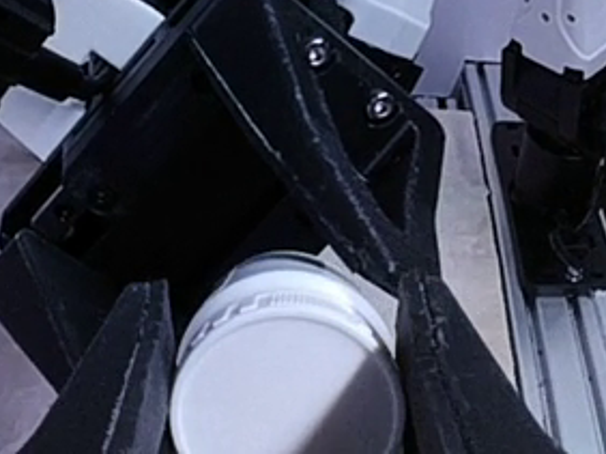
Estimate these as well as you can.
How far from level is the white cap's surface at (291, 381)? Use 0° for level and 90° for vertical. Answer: 46 degrees
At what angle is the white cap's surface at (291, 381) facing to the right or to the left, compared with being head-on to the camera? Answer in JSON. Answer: {"direction": "left", "degrees": 3}
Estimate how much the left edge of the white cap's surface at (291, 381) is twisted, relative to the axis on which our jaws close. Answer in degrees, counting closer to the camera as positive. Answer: -3
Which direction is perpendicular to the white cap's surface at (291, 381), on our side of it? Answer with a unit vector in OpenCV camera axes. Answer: x=-0.03, y=-0.02, z=-1.00
